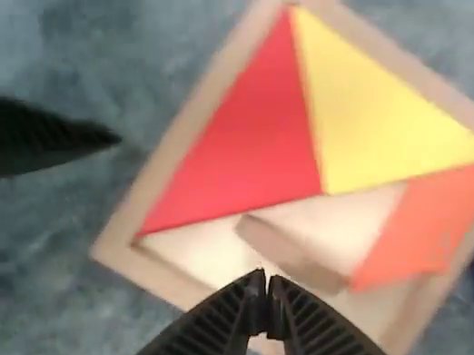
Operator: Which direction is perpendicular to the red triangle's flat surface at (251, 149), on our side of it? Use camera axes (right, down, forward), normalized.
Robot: [-0.05, -0.04, -1.00]
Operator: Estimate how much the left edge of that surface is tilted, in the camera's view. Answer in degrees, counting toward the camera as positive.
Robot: -1
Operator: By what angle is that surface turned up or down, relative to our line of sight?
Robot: Up by 6 degrees.
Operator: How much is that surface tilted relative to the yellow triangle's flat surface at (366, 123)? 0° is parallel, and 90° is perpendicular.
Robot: 1 degree.
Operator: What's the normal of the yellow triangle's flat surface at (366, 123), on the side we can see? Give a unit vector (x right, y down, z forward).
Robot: [-0.03, -0.03, -1.00]
